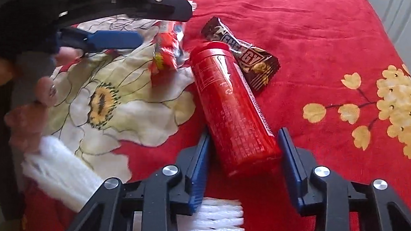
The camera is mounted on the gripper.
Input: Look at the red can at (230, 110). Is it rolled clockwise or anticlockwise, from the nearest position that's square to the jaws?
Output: anticlockwise
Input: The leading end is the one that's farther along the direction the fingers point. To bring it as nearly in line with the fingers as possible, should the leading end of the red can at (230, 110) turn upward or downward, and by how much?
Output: turn it 43 degrees down
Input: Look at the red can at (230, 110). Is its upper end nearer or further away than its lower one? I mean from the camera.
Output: further away
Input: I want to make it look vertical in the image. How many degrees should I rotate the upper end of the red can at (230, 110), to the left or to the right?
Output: turn it 21 degrees right
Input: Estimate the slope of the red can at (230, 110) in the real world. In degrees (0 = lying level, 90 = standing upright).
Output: 5 degrees
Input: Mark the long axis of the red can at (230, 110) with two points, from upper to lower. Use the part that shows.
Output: (205, 43) and (256, 175)
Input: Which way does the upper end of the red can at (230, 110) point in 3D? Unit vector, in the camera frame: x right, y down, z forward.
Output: x=-0.27, y=-0.86, z=0.43
